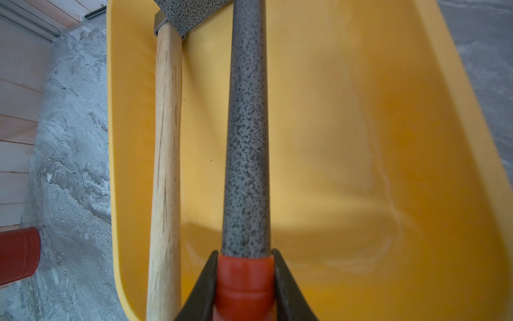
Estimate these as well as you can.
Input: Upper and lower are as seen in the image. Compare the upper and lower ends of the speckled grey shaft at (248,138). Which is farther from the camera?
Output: The upper end
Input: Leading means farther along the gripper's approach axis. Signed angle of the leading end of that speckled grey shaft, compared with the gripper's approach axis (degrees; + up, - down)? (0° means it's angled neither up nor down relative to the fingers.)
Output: 42
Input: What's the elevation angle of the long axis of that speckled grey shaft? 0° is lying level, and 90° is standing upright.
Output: 13°
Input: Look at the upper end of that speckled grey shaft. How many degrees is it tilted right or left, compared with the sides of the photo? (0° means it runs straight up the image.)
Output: 0°
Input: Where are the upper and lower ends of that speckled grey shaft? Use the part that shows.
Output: (248,0) and (247,258)
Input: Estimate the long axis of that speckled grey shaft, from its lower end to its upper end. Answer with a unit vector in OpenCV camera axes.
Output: (-0.01, -0.94, 0.35)
